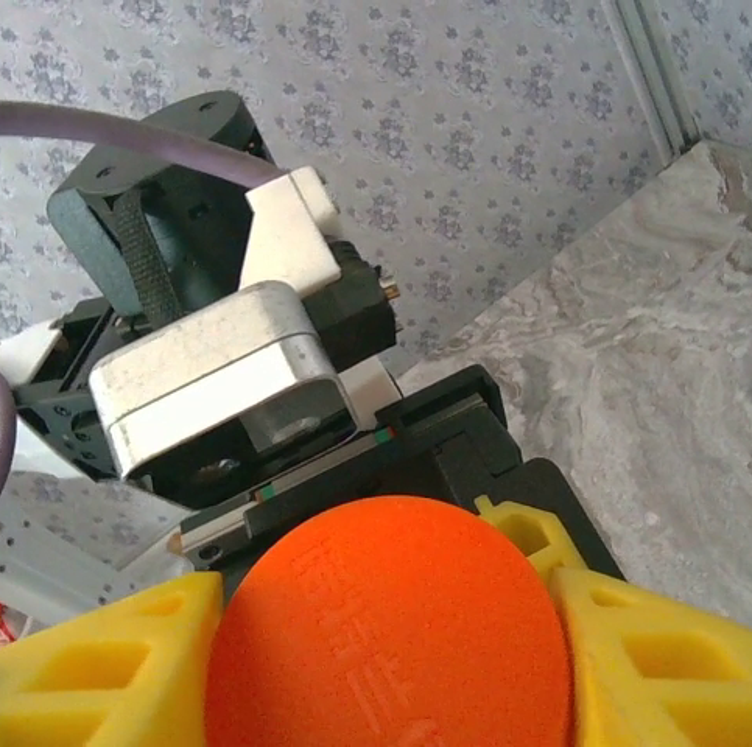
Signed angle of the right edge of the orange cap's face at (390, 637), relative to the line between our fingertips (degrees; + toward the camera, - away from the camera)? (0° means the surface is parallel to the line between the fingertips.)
7
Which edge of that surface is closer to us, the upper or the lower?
Lower.
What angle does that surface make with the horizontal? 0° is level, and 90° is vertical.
29°.
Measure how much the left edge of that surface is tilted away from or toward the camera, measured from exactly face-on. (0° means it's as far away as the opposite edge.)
Away by 7°.
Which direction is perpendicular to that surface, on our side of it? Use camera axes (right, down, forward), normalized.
[-0.15, -0.57, -0.81]
